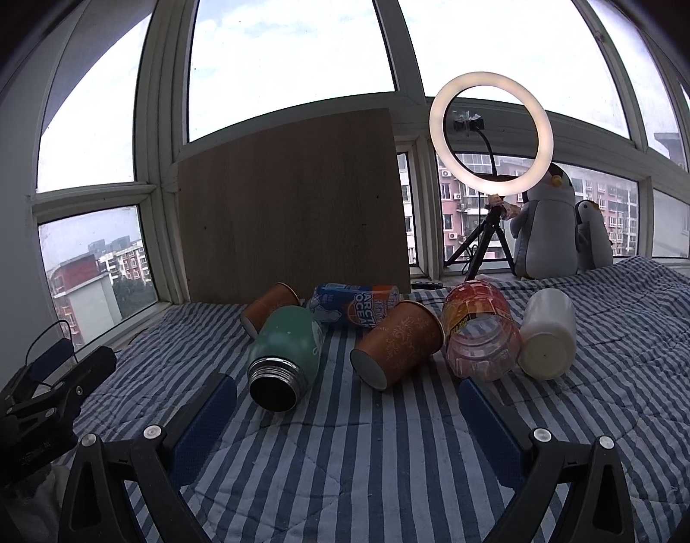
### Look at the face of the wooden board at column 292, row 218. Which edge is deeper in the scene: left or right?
Left

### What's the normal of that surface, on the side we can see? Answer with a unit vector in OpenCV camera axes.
[-0.14, 0.13, -0.98]

